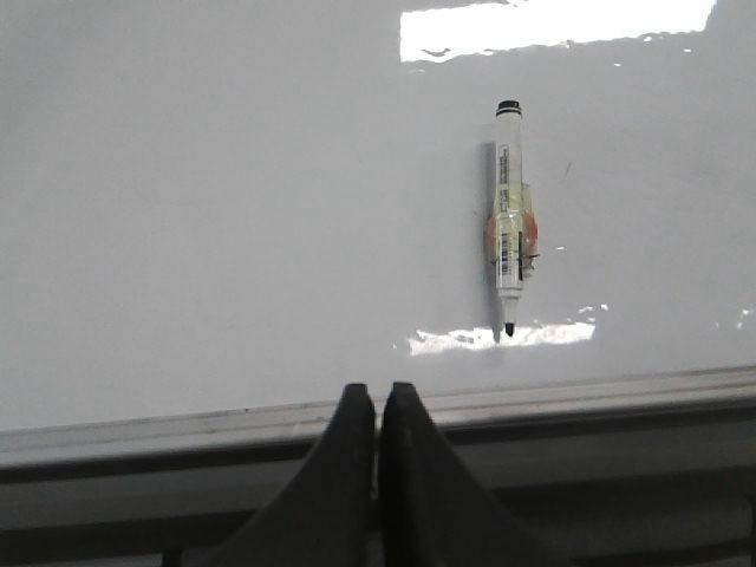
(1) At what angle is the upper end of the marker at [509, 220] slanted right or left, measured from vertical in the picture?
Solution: 0°
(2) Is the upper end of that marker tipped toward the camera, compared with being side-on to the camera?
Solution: no
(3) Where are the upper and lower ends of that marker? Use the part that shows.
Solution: [508, 100] and [510, 336]
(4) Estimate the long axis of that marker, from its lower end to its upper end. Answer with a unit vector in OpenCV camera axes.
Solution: [0.03, -0.99, 0.12]
